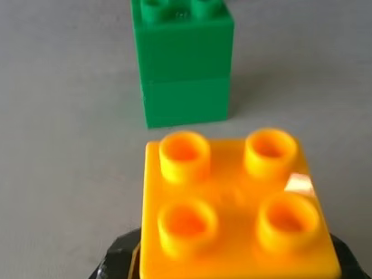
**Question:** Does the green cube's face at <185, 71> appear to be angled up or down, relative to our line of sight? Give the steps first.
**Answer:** Normal (right, down, forward): [0.13, 0.66, -0.74]
Result: Down

